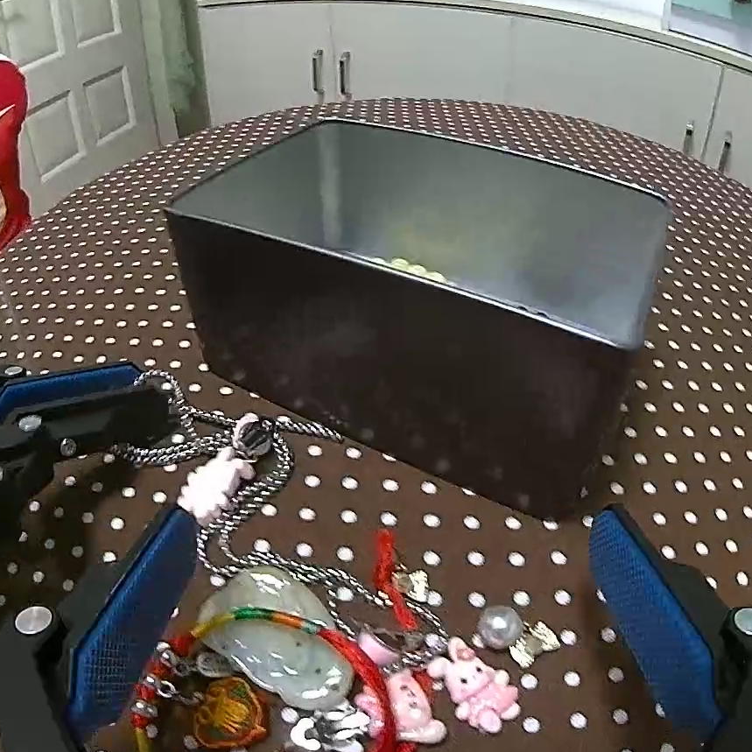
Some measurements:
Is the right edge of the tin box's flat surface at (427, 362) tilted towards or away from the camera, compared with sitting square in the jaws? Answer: Towards.
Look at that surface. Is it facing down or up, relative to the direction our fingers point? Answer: Down.
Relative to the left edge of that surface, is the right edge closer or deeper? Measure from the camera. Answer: Closer.
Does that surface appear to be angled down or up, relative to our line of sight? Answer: Down.
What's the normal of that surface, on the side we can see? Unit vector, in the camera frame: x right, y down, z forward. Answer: (-0.50, 0.61, -0.62)
